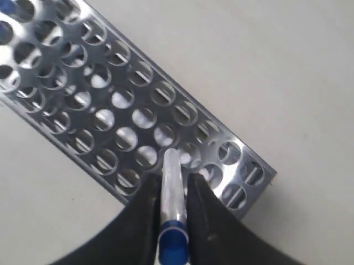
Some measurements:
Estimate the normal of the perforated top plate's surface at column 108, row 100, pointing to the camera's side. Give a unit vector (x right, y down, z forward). [0.10, -0.01, -0.99]
